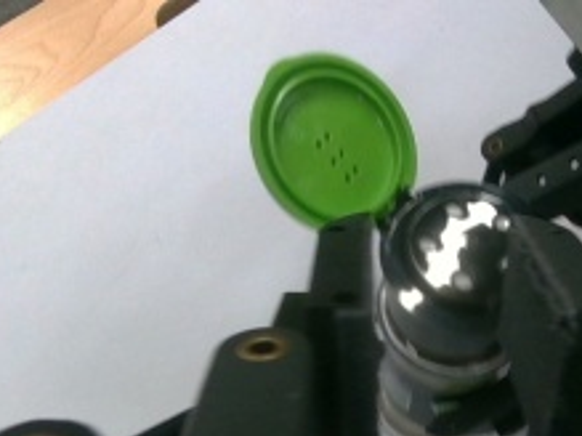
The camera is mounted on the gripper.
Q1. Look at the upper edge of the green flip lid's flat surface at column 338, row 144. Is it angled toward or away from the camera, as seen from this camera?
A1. Away.

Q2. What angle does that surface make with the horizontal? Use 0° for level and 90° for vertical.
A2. 37 degrees.

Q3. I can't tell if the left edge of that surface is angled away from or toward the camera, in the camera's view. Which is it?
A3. Toward.

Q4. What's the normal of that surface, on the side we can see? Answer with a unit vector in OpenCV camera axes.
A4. (0.24, -0.12, -0.96)

